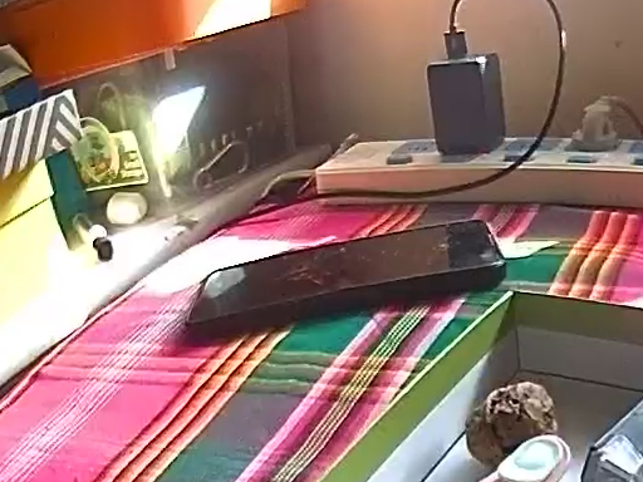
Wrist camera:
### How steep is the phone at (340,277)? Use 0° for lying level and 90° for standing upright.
0°

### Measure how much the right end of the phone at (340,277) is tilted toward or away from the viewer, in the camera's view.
Toward by 3°

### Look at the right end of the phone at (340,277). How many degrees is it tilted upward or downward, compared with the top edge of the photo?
Up by 12°

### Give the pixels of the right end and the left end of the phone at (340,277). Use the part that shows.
(503,248) and (179,316)

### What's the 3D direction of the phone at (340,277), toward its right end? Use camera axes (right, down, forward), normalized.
(0.98, -0.19, -0.06)

